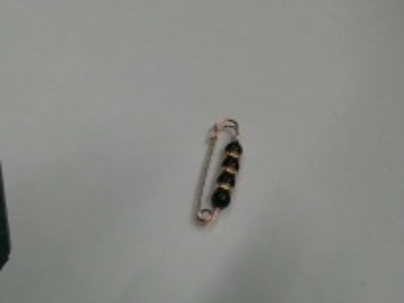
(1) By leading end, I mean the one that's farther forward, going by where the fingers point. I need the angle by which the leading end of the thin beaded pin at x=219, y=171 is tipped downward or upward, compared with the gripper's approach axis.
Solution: Upward by 30 degrees.
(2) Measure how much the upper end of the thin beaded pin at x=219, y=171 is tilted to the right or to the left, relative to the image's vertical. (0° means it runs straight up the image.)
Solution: To the right by 13 degrees.
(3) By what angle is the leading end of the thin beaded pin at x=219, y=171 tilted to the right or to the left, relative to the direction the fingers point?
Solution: To the right by 15 degrees.
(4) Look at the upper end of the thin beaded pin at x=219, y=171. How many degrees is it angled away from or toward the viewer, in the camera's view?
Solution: Away from the viewer by 40 degrees.
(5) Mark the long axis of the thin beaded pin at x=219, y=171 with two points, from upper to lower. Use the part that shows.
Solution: x=230, y=118 and x=207, y=225
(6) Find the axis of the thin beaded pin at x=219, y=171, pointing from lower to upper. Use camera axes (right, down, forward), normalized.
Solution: x=0.20, y=-0.73, z=0.66
